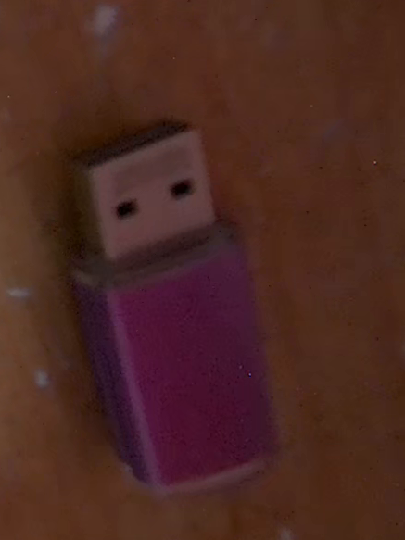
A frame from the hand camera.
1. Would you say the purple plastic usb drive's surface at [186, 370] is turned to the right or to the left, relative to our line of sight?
right
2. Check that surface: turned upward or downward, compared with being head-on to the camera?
down
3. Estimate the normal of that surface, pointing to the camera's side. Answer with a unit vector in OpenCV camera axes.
[0.64, 0.38, -0.67]
